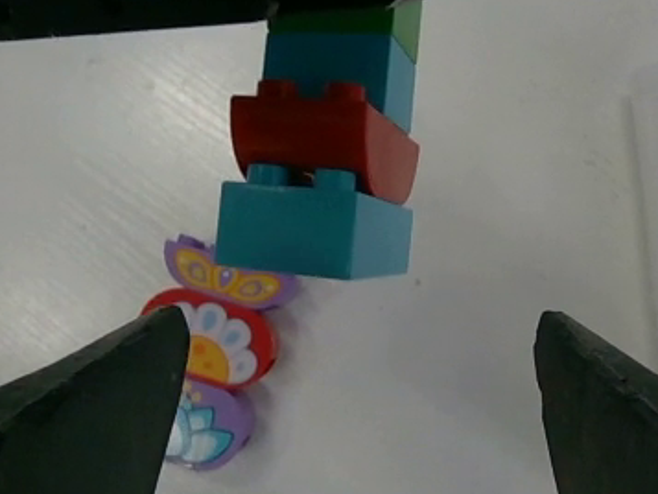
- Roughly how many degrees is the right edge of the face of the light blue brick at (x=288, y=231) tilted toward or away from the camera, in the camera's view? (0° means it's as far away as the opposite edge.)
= toward by 22°
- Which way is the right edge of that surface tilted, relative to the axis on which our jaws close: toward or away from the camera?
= toward
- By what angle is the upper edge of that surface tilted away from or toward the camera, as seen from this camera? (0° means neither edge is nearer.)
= toward by 4°
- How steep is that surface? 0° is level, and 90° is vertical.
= 19°
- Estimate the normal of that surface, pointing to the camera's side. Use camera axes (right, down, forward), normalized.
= x=-0.32, y=0.08, z=-0.94
